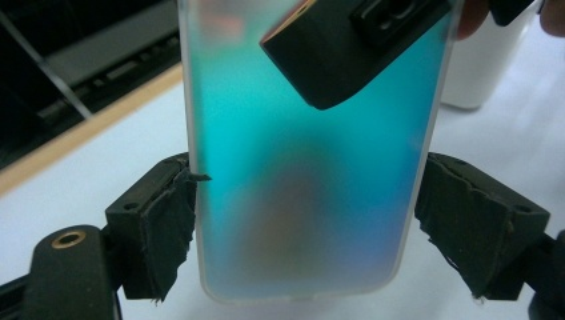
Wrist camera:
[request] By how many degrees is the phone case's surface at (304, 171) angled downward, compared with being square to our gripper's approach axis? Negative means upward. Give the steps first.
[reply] Normal (right, down, forward): x=0.07, y=0.41, z=-0.91
Fingers: x=0.00, y=-0.32, z=0.95
Result: 6
